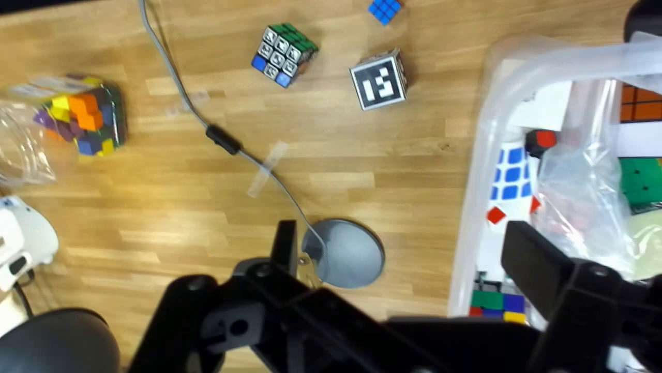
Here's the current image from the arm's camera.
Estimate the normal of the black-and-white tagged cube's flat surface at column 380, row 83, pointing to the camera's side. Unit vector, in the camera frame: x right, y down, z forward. (-0.28, 0.45, -0.85)
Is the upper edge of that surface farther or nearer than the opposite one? Nearer
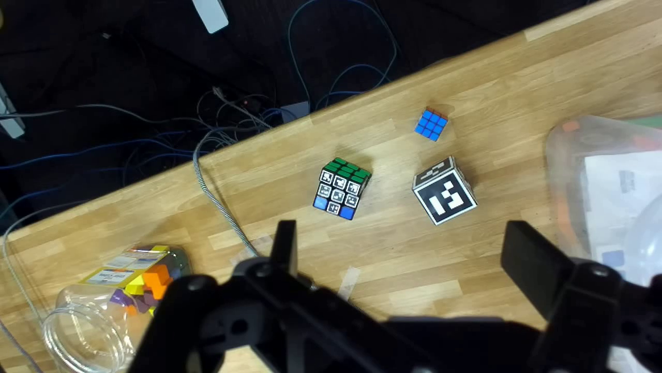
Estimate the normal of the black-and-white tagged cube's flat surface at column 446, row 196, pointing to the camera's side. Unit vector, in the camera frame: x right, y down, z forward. (-0.24, 0.29, -0.93)
